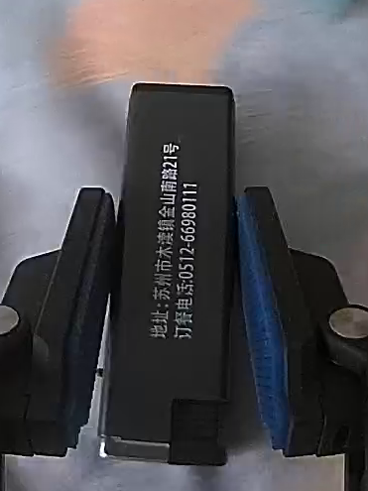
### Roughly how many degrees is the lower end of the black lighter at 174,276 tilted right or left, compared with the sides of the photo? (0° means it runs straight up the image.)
Left by 4°

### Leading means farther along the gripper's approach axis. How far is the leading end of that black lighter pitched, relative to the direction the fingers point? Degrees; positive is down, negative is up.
-38

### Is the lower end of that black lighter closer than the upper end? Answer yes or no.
Yes

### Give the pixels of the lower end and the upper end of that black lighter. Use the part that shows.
161,465 and 185,84

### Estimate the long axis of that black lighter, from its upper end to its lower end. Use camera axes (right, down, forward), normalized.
x=-0.05, y=0.95, z=-0.32

